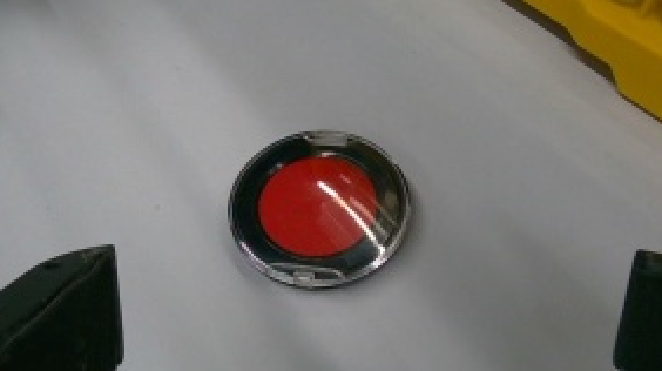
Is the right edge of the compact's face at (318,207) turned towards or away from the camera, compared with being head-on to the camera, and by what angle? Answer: Towards by 3°.
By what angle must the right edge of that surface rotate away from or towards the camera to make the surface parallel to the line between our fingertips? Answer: Turn it away from the camera by 3°.
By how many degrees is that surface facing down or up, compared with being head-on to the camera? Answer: Up by 30°.
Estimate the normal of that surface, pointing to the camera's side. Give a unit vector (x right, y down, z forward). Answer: x=-0.02, y=-0.54, z=-0.84
